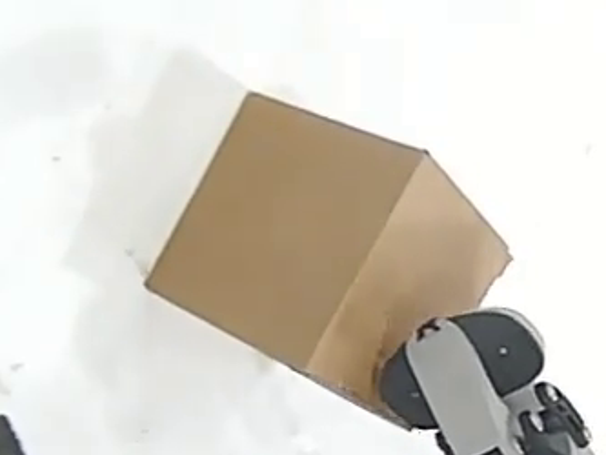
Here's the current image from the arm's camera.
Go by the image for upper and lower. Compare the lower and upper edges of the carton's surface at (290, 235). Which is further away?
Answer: Upper.
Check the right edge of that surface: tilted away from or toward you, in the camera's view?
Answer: Toward.
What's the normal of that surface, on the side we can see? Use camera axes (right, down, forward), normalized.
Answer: [-0.53, -0.41, -0.74]
